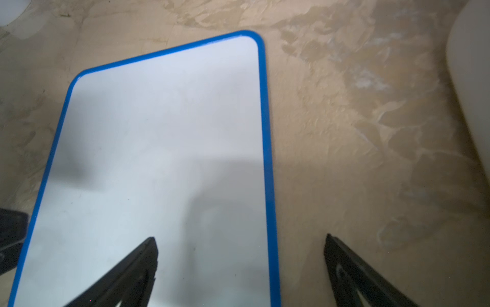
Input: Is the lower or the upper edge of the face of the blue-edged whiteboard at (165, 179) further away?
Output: Upper
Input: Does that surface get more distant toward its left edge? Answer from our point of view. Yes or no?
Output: Yes
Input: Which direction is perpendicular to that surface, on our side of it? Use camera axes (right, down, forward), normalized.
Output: x=-0.21, y=-0.25, z=-0.94
